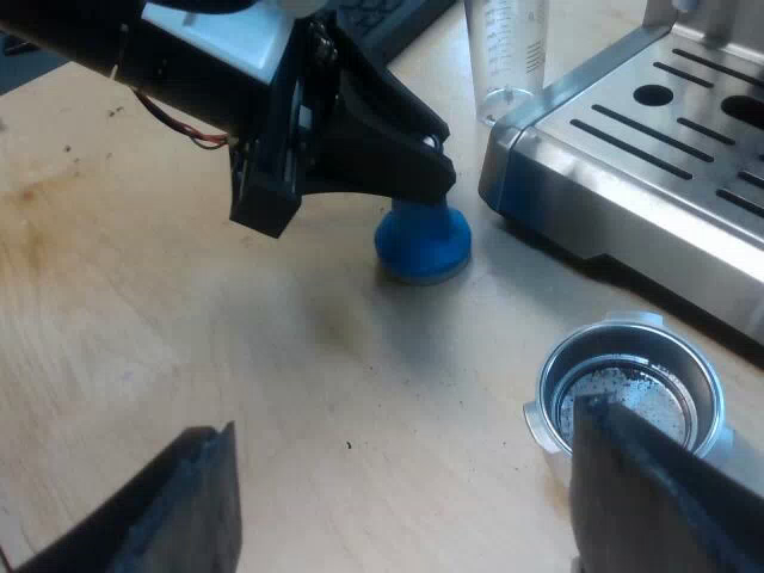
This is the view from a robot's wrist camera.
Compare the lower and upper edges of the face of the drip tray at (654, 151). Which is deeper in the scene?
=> The upper edge
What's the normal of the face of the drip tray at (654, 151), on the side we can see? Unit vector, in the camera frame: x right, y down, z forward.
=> (-0.16, -0.66, -0.74)
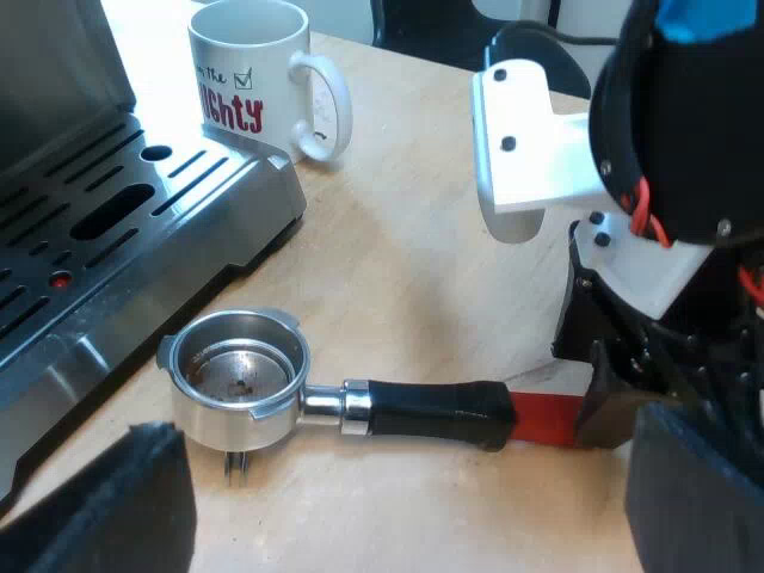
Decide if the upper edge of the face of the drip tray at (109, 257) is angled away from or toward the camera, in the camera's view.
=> Away from the camera
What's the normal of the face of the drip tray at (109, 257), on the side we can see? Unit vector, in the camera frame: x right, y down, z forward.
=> (0.02, -0.73, -0.68)
